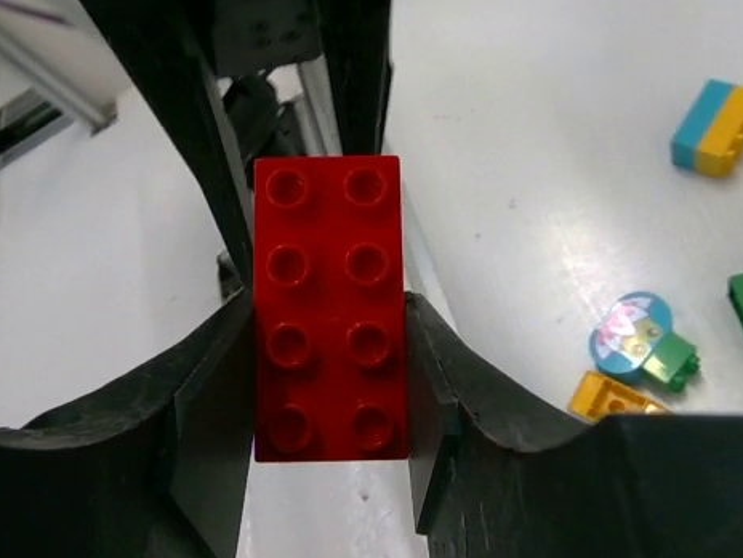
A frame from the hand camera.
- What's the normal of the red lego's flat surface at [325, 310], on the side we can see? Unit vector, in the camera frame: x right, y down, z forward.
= (0.02, -0.13, -0.99)
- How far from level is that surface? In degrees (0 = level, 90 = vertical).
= 31 deg
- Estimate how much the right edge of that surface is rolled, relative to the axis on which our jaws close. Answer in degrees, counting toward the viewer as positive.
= 0
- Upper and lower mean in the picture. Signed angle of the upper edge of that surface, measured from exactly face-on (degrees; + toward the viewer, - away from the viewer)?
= -5
